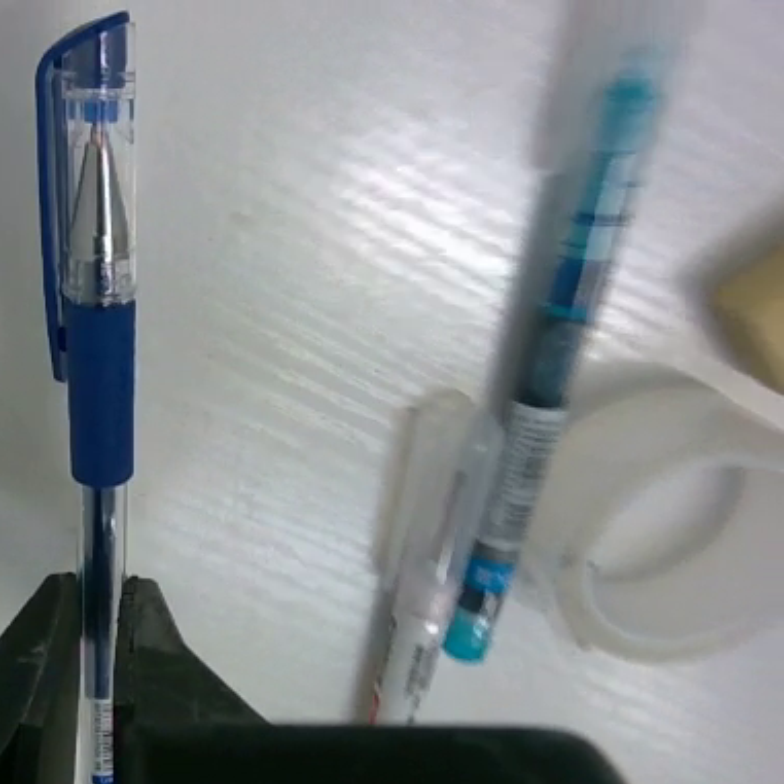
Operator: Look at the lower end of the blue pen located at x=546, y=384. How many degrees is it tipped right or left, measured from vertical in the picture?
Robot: 17 degrees left
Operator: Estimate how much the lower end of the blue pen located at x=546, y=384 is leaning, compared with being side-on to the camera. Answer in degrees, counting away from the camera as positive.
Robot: 18
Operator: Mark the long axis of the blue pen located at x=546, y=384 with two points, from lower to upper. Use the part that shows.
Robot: x=462, y=660 and x=646, y=56
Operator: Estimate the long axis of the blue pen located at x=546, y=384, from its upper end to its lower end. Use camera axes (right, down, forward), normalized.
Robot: (-0.17, 0.93, 0.32)
